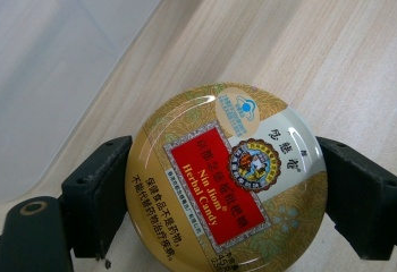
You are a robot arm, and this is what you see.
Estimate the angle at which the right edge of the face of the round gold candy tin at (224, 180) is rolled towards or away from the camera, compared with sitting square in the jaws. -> Towards by 2°
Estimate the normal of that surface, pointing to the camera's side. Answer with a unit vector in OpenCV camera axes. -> (-0.04, -0.09, -1.00)
